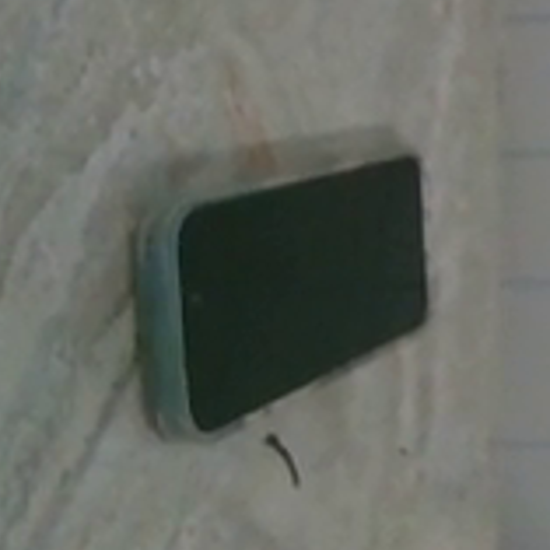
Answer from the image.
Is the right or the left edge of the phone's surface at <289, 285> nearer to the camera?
Left
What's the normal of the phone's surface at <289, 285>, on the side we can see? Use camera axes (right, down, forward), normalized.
(0.84, -0.01, -0.55)
